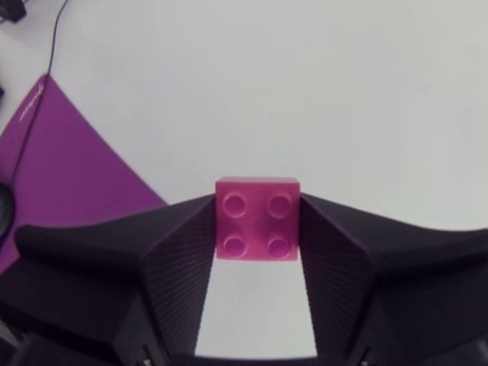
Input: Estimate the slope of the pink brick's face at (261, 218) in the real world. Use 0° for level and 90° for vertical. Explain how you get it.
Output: Normal (right, down, forward): x=-0.08, y=0.18, z=-0.98
Up: x=-0.06, y=-0.11, z=-0.99
Result: 17°
